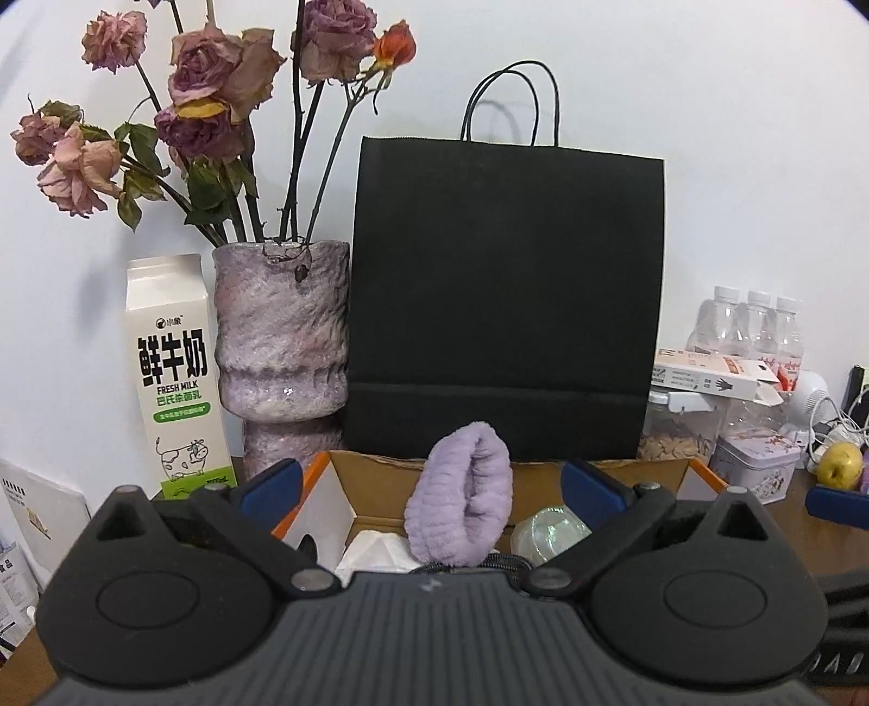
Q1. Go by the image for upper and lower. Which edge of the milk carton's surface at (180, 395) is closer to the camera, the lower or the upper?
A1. the upper edge

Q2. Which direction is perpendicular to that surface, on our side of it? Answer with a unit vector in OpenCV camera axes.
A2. [0.61, 0.18, -0.77]

